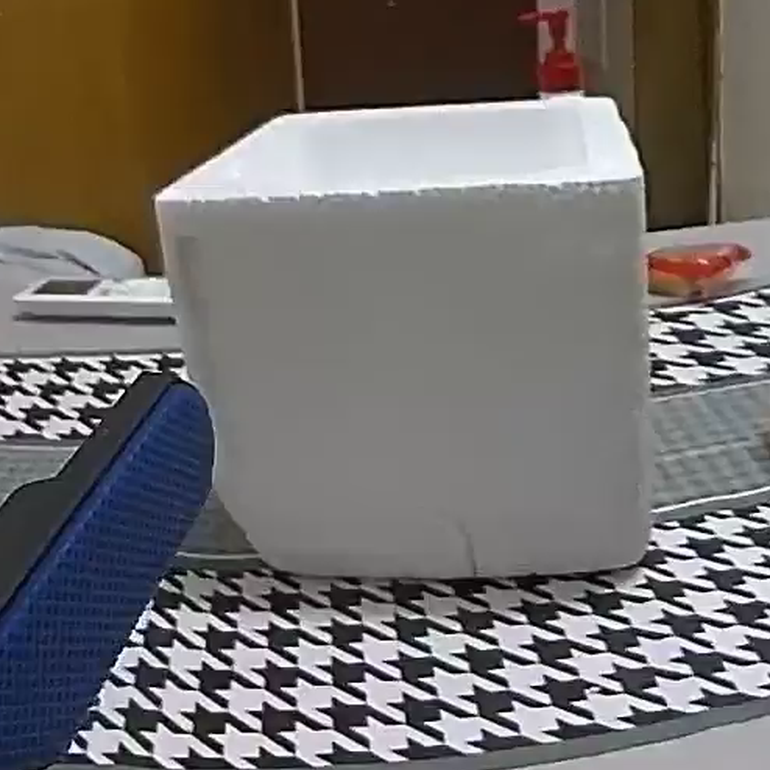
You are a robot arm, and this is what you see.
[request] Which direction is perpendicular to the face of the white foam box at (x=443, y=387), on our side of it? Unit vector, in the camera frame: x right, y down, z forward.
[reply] [-0.11, 0.43, -0.90]
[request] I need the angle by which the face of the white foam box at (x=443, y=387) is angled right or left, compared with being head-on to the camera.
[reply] 4 degrees left
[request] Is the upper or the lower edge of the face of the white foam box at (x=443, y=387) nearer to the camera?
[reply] upper
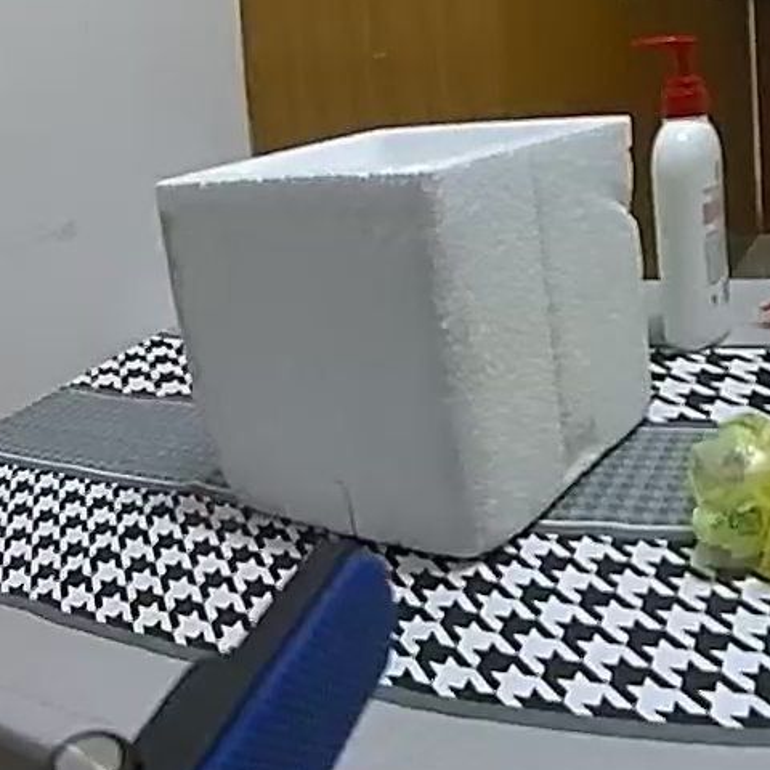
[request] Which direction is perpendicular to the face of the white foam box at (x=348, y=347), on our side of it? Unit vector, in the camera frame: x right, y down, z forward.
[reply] [-0.59, 0.34, -0.73]
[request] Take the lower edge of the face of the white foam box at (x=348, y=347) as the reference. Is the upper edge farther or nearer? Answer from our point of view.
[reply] nearer
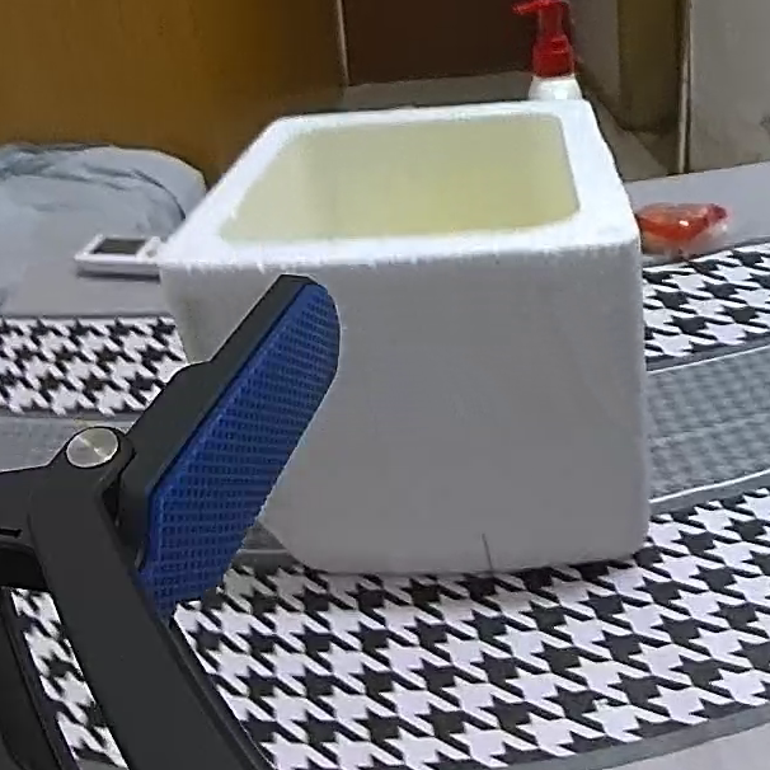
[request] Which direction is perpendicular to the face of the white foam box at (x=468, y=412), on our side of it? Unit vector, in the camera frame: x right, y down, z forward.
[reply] [-0.12, 0.59, -0.80]
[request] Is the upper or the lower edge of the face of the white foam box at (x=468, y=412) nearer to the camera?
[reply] upper
